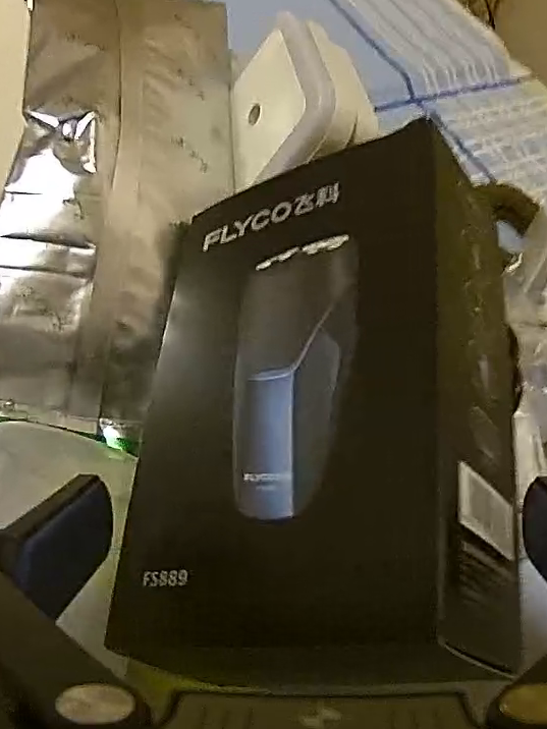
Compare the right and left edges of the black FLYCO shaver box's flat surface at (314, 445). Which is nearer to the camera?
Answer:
the right edge
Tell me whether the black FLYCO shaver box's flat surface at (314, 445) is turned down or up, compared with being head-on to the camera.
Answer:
up
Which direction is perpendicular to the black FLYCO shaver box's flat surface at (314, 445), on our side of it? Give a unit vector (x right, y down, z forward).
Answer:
[-0.54, -0.44, -0.72]
